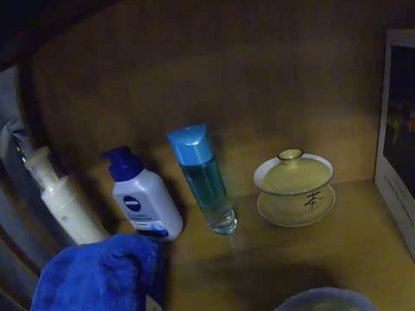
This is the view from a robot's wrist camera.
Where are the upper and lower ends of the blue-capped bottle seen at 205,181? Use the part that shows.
184,127 and 228,234
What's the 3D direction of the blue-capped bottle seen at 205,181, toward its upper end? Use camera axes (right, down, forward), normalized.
(-0.28, -0.83, -0.48)
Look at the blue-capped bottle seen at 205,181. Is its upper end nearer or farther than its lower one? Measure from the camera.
Nearer
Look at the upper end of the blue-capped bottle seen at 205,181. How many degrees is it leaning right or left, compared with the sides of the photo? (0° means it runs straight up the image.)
22 deg left
